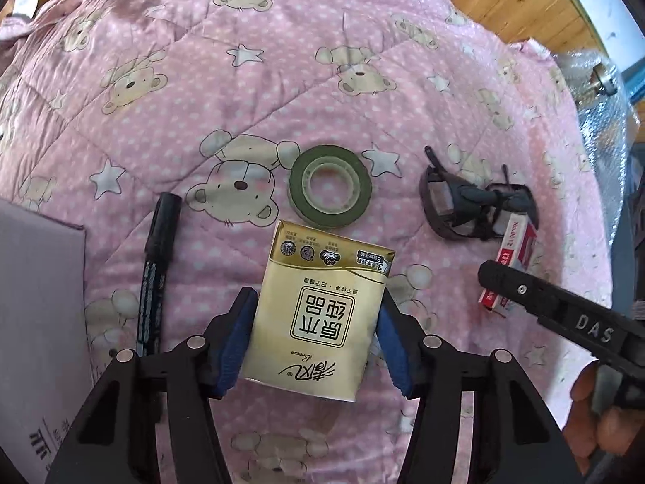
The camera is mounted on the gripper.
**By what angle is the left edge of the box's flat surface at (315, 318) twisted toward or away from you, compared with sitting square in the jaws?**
2° toward

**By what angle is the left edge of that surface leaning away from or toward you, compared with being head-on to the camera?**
3° toward

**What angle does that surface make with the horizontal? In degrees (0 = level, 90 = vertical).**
10°

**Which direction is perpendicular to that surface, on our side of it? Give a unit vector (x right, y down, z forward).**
[0.07, -0.06, -1.00]

